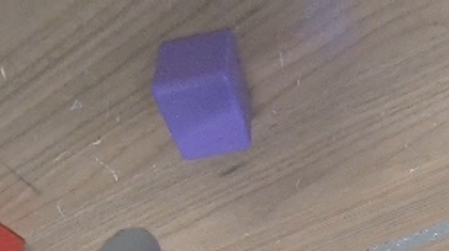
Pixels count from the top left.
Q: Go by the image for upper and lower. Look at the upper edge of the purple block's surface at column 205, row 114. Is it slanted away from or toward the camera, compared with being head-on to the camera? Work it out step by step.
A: Normal (right, down, forward): x=-0.05, y=0.55, z=-0.83
Result: toward
